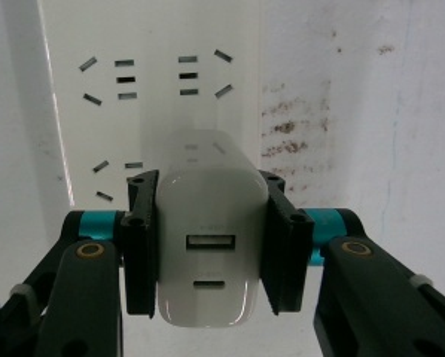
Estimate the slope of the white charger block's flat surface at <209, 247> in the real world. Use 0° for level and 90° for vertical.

1 degree

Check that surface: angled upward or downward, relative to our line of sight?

Down

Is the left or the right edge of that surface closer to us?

Left

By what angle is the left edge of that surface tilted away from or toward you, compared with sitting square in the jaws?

1 degree toward

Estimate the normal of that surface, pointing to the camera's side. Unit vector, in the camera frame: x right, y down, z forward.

(0.17, 0.28, -0.94)

